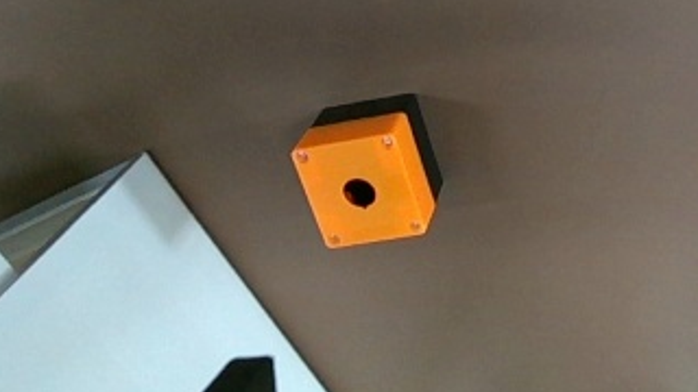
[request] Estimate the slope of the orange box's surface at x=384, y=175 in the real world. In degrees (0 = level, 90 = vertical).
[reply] 1 degree.
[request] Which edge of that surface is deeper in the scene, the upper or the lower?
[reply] Lower.
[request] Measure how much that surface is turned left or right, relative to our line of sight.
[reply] 16 degrees left.
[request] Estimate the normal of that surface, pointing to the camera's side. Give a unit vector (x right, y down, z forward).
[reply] x=-0.27, y=0.51, z=-0.81
